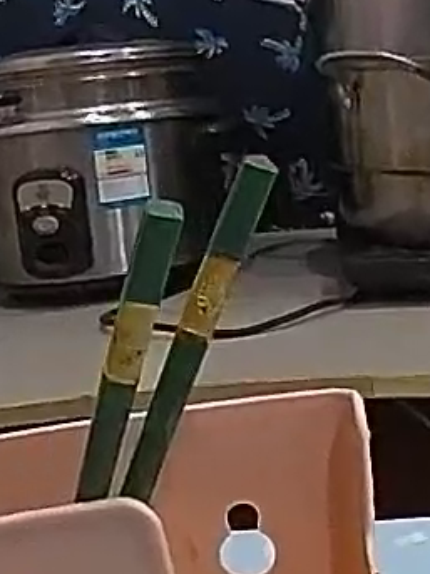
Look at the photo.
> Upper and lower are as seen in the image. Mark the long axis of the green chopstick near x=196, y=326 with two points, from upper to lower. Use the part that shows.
x=263, y=157 and x=133, y=499
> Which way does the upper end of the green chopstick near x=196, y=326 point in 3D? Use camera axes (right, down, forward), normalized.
(0.33, -0.91, -0.24)
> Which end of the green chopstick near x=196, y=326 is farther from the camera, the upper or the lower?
lower
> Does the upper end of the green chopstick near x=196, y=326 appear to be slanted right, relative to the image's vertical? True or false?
true
